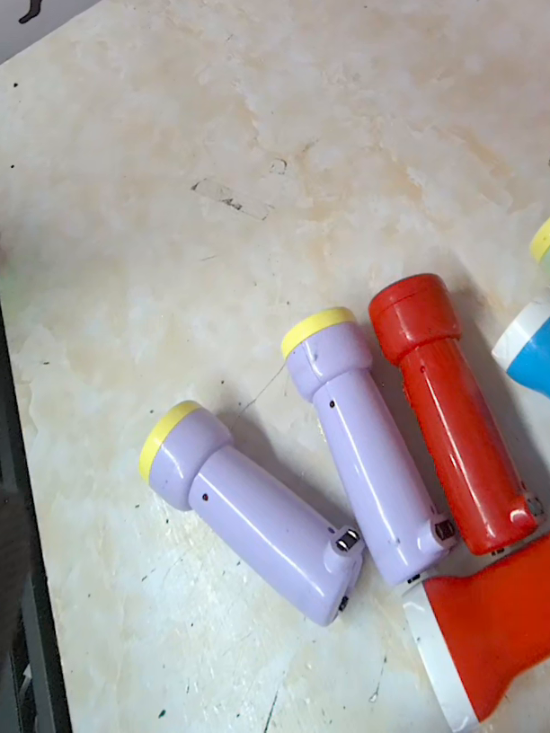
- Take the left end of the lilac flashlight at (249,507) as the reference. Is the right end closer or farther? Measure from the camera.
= closer
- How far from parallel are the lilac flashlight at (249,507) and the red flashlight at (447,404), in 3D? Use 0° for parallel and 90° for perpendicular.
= 36°
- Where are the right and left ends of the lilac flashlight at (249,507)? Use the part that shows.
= (348,598) and (157,423)
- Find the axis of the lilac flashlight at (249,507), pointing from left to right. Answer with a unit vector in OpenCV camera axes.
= (0.77, 0.52, -0.39)
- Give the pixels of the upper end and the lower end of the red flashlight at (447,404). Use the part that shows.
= (396,283) and (507,546)
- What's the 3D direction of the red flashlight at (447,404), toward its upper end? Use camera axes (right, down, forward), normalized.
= (-0.30, -0.91, 0.30)
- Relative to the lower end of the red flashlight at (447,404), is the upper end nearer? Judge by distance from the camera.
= no
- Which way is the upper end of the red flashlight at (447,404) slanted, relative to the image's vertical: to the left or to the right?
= left
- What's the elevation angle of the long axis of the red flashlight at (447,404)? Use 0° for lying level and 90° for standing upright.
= 4°
